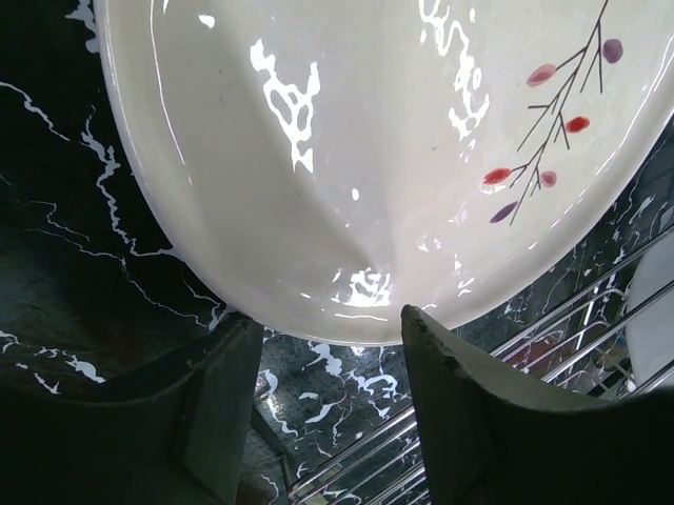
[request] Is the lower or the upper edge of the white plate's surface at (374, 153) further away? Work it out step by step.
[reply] Normal (right, down, forward): [0.45, 0.51, -0.73]
Result: The lower edge
